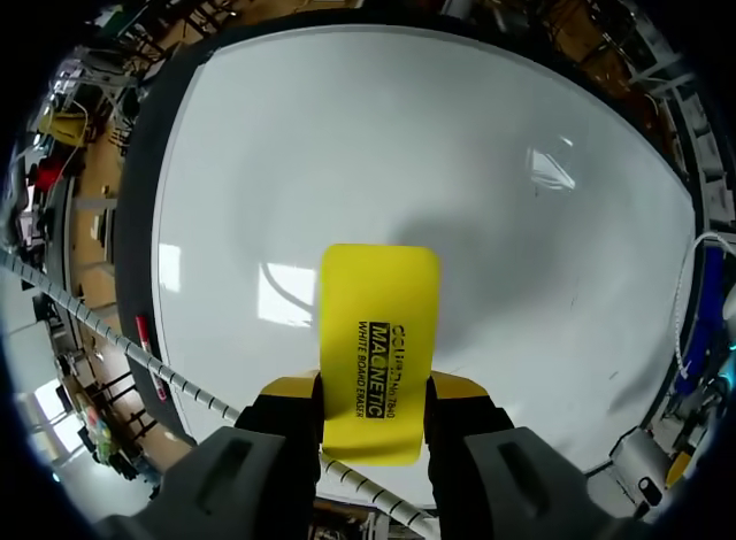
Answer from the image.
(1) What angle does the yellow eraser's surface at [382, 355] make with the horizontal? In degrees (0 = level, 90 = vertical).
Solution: 12°
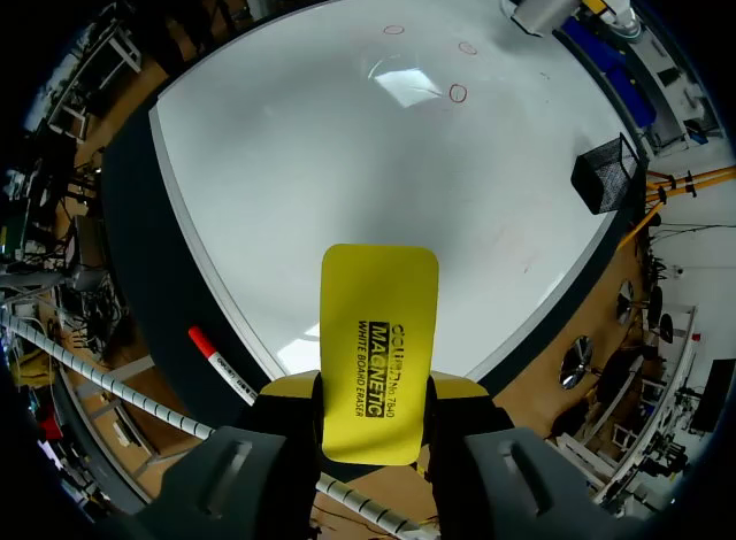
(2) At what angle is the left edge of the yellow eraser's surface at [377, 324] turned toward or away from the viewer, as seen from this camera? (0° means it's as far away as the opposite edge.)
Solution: 2° toward the viewer
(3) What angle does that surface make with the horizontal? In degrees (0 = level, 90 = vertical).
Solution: 13°
